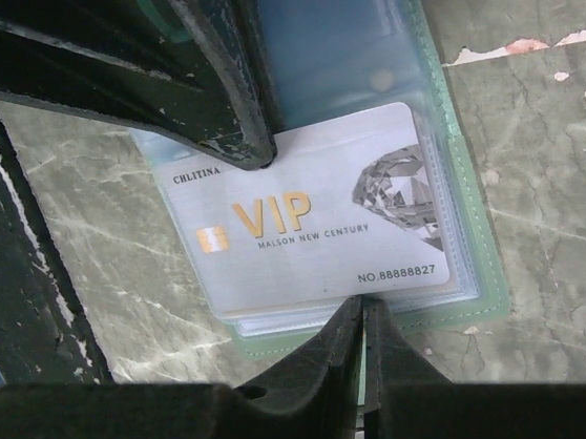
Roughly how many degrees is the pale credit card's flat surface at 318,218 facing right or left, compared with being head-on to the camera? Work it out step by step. Normal (right, down, forward): x=-0.43, y=0.29, z=-0.85
Result: 24° left
